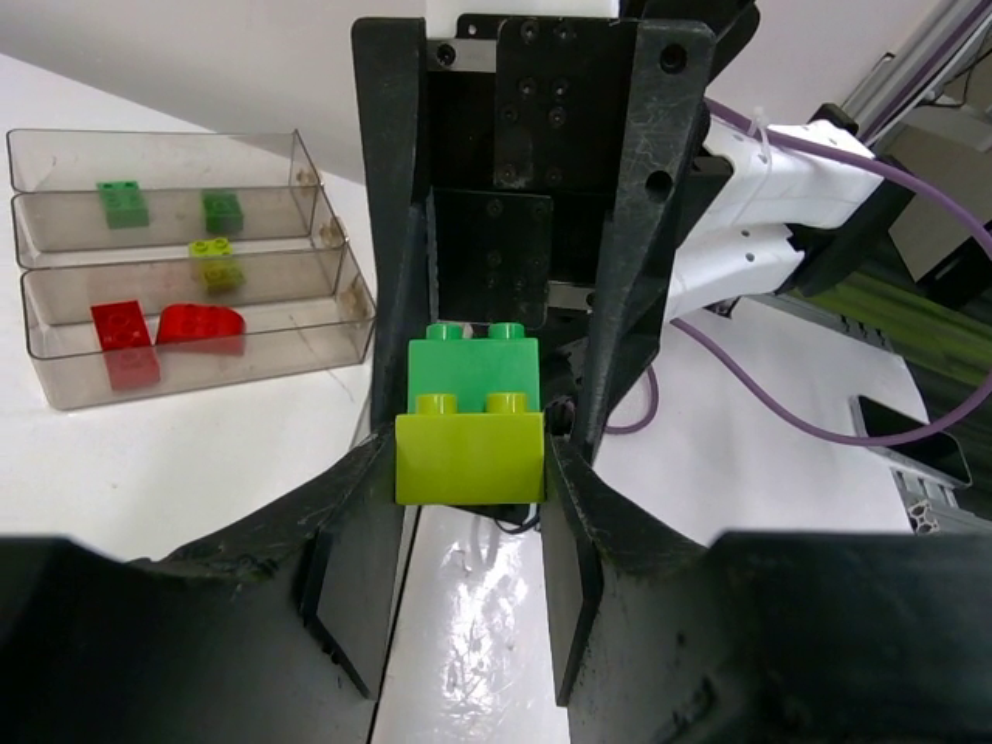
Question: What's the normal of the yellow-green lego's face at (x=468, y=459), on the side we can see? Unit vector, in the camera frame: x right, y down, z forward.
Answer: x=-0.03, y=-0.01, z=-1.00

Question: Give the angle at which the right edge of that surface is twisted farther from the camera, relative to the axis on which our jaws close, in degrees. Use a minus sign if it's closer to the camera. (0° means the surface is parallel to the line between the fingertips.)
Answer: -2

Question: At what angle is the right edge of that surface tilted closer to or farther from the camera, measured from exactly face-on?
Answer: closer by 4°

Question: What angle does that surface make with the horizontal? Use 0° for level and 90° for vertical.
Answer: 44°

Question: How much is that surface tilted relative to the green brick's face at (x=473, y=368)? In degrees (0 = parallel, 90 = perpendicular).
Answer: 11°

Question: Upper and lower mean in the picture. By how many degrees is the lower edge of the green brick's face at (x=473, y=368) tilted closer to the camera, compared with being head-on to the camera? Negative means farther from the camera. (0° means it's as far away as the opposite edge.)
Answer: 12

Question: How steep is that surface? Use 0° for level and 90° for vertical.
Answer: 33°

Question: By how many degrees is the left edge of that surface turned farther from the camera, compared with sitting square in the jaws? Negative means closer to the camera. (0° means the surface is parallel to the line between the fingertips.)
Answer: -1

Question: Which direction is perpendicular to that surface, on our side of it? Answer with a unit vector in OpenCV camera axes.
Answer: x=0.02, y=-0.20, z=-0.98

